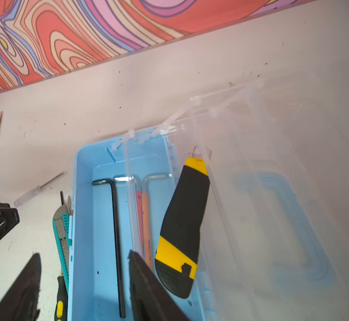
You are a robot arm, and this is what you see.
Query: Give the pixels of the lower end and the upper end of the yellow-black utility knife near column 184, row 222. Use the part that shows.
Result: column 168, row 291 and column 198, row 158
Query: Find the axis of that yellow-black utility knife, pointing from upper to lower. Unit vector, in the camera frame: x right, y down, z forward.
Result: (-0.22, 0.86, -0.46)
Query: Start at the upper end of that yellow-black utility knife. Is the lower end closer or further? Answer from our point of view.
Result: Closer.
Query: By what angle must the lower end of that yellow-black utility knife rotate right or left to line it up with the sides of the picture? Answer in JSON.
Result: {"turn": "right", "degrees": 13}
